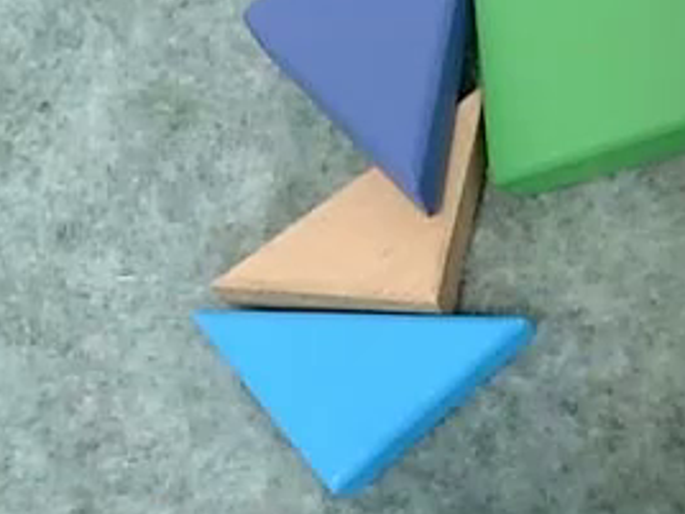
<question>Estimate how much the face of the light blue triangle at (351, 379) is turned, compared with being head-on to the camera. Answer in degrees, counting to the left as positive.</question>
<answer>20</answer>
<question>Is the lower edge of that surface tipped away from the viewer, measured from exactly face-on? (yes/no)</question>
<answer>no</answer>
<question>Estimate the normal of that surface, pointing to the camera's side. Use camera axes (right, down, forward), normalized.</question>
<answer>(-0.34, -0.34, -0.88)</answer>
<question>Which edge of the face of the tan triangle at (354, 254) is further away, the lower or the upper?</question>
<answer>upper</answer>
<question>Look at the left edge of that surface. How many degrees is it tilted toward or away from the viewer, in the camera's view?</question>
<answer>away by 29 deg</answer>
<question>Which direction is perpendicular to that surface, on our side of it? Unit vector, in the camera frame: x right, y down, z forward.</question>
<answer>(-0.43, -0.47, -0.77)</answer>
